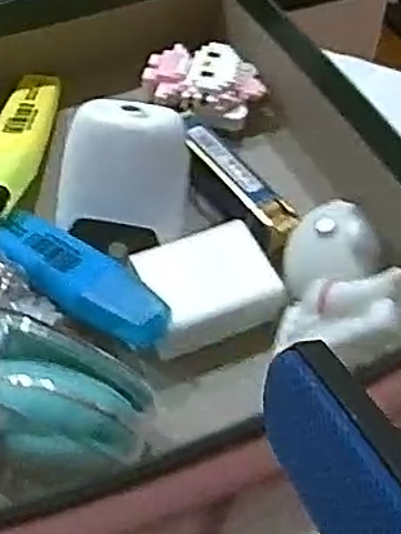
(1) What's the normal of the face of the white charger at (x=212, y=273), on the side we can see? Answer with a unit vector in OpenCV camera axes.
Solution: x=0.07, y=-0.61, z=-0.79
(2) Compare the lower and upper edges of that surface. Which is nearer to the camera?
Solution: the lower edge
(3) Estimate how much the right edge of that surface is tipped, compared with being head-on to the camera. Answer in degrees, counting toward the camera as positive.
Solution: -6
